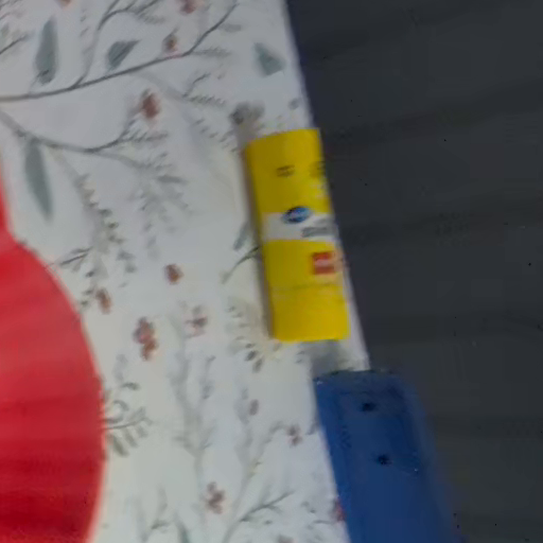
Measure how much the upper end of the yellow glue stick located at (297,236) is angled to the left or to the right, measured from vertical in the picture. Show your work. Ends: upper (277,133); lower (316,340)
Result: 11 deg left
